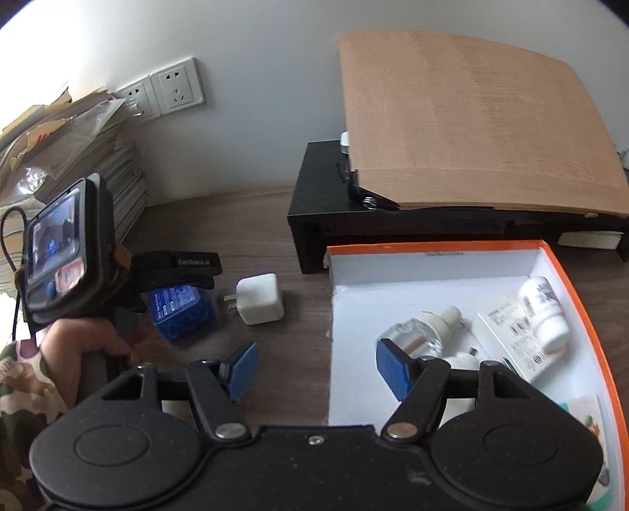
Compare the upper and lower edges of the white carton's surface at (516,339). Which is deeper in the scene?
upper
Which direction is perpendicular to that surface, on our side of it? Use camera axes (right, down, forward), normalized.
[-0.17, -0.72, -0.67]
